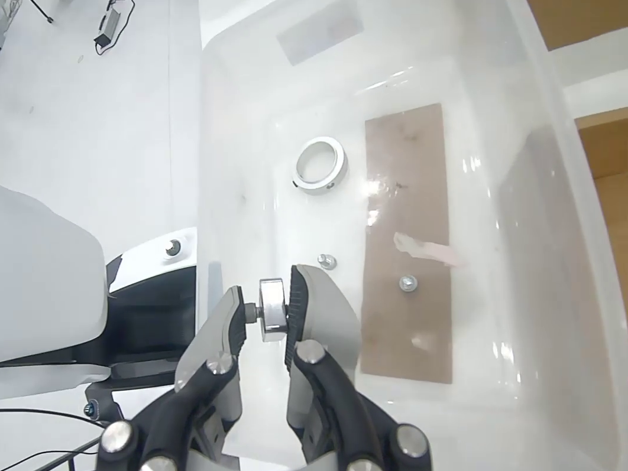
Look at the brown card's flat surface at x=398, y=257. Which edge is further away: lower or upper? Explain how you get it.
Normal (right, down, forward): (-0.29, -0.29, -0.91)
Result: the upper edge
